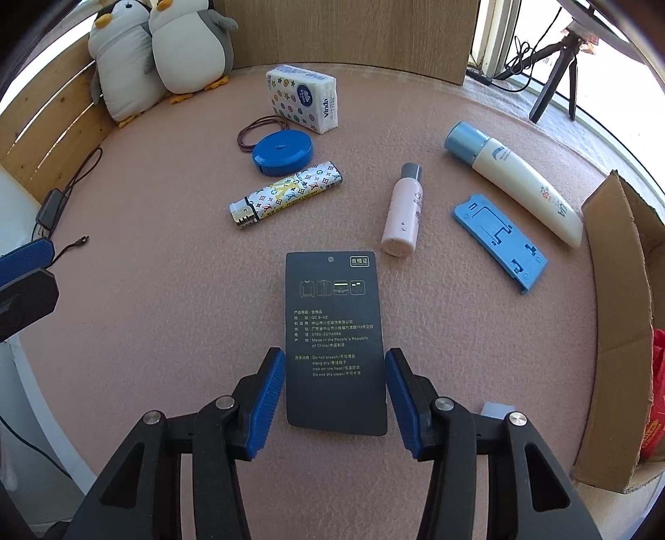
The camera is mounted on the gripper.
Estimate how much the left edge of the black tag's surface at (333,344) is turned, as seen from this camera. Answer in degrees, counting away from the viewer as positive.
2
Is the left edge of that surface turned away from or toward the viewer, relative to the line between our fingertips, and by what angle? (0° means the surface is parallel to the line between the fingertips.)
2 degrees away from the viewer
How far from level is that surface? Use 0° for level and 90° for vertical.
3 degrees
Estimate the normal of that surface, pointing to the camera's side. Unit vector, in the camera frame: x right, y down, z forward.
(-0.04, -0.38, -0.92)
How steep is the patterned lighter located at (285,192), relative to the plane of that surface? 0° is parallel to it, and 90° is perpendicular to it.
1 degree
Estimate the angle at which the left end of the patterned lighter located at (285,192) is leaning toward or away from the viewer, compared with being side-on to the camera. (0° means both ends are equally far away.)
5 degrees toward the viewer
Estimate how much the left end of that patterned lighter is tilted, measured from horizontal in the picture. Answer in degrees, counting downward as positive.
25
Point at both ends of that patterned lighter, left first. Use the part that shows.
(234,219) and (339,169)
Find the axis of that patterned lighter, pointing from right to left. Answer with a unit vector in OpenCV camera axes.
(-0.88, 0.45, -0.12)
